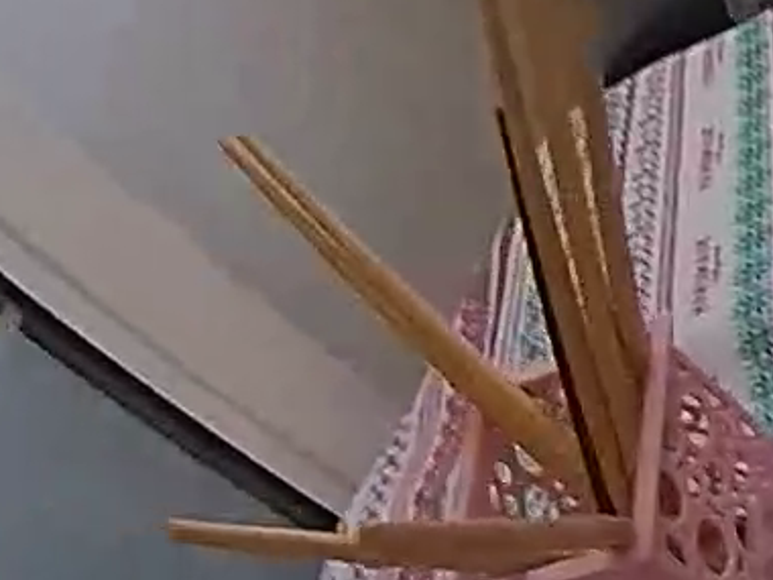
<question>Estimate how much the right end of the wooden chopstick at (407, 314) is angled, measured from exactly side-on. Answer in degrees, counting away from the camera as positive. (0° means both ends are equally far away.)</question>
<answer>-13</answer>
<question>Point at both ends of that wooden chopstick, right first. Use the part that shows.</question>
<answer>(594, 484) and (230, 137)</answer>
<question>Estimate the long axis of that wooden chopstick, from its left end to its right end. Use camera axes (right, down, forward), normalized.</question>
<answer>[0.72, 0.66, -0.24]</answer>
